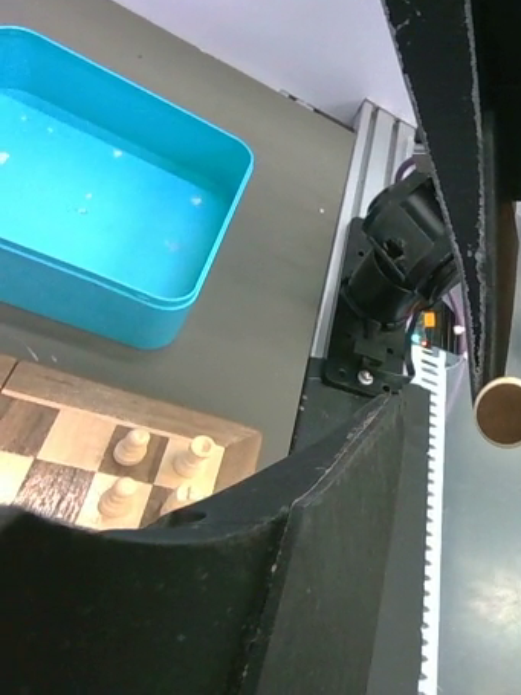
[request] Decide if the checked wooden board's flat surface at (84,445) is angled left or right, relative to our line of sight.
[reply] right
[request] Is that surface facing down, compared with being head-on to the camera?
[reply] no
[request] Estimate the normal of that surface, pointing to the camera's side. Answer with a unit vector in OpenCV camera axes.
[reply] (0.34, -0.50, -0.80)
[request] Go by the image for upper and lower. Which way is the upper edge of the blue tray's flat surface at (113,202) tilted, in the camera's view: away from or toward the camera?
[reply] away
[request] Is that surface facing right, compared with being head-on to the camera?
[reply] yes
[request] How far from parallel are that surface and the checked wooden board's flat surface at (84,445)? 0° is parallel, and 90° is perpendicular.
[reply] 1°
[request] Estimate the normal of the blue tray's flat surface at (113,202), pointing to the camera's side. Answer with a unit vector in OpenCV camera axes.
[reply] (0.33, -0.49, -0.81)
